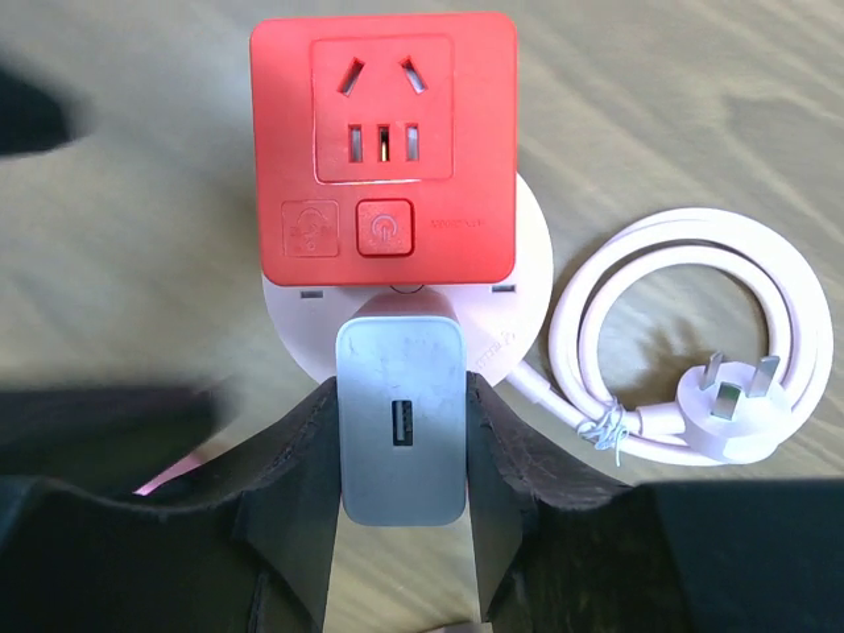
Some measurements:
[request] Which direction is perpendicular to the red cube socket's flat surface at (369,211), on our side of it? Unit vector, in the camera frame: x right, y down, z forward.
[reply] x=-0.02, y=0.14, z=-0.99
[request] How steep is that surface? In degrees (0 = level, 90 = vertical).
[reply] 1°
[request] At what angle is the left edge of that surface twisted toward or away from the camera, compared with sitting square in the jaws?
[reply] 0°
